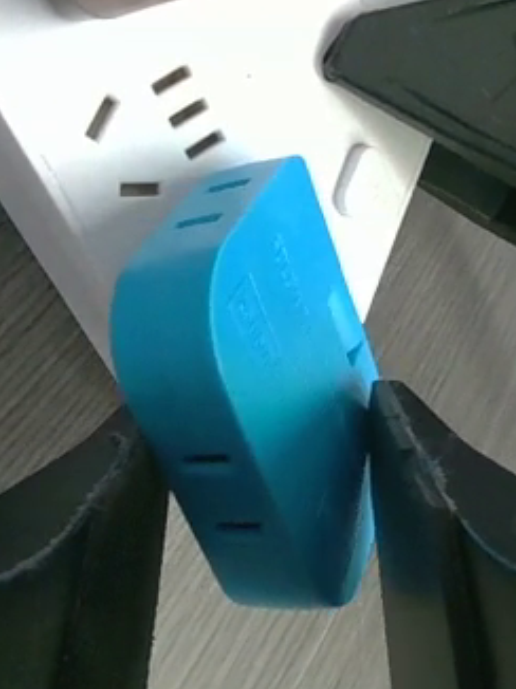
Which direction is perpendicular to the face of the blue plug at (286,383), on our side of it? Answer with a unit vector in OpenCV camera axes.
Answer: x=0.86, y=-0.12, z=-0.50
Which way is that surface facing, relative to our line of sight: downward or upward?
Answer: up
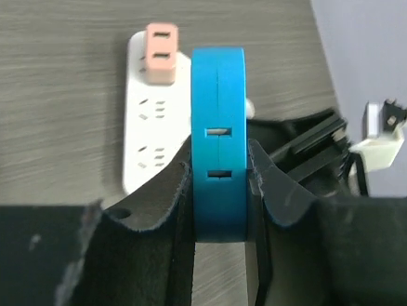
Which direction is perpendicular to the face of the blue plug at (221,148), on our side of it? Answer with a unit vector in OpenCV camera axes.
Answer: x=0.00, y=0.15, z=-0.99
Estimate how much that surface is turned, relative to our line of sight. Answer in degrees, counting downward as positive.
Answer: 8
